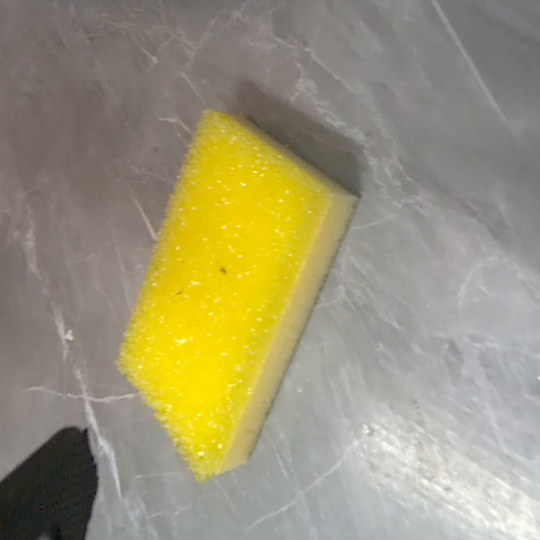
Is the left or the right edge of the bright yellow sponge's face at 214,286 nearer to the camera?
right
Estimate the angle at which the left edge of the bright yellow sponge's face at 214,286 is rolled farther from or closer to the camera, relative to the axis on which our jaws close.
farther by 33°
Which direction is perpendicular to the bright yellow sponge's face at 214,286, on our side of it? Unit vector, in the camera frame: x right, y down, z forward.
[-0.68, 0.07, -0.73]
